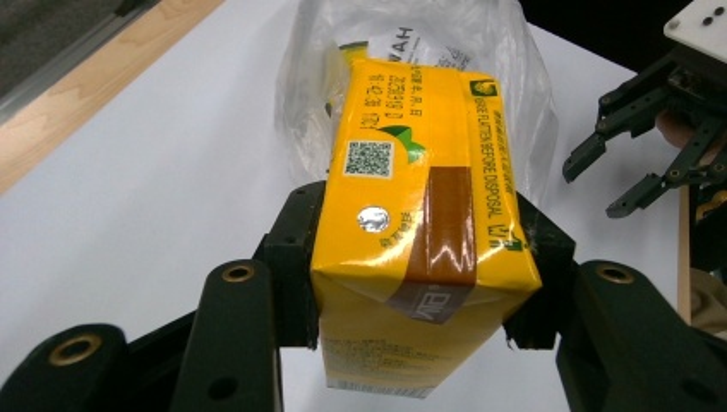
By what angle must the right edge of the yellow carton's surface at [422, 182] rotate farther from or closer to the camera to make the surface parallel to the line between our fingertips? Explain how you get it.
Normal (right, down, forward): x=0.06, y=-0.52, z=-0.85
Line between the fingertips: x=1.00, y=0.00, z=0.00
Result: Turn it 3° closer to the camera
